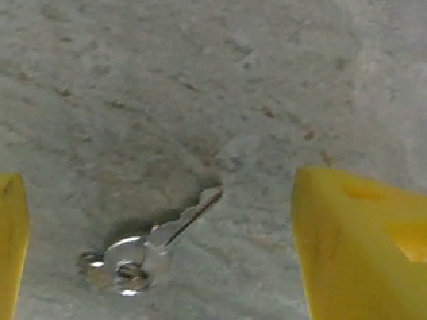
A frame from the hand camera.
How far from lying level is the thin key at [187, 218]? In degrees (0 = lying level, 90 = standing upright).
0°
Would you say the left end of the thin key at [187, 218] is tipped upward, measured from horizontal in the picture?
no
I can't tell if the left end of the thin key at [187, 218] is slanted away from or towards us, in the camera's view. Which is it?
away from us
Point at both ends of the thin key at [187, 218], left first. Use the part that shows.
[150, 248] and [222, 188]
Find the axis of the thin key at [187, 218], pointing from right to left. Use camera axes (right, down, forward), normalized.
[-0.73, 0.61, 0.31]
